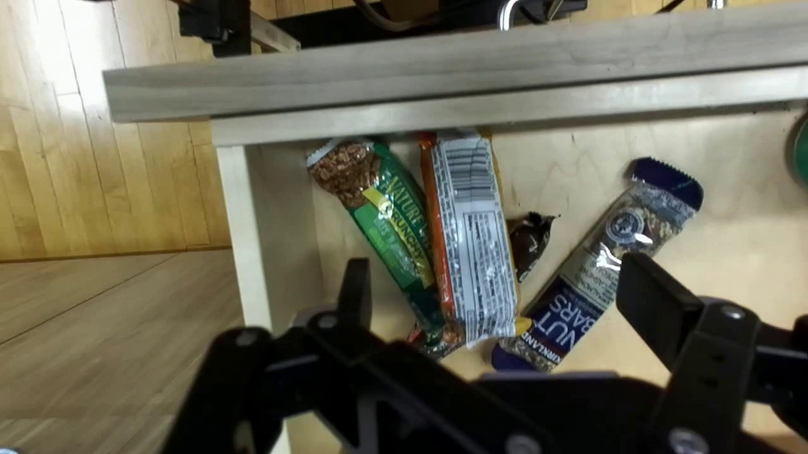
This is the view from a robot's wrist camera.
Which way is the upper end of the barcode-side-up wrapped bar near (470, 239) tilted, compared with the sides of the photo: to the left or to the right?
To the left.
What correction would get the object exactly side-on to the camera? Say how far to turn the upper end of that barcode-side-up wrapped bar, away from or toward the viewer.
Turn it 4° toward the viewer.
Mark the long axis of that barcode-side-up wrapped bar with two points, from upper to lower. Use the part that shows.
(453, 137) and (486, 344)
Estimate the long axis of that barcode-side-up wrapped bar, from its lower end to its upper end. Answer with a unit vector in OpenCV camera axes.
x=-0.14, y=-0.98, z=0.11
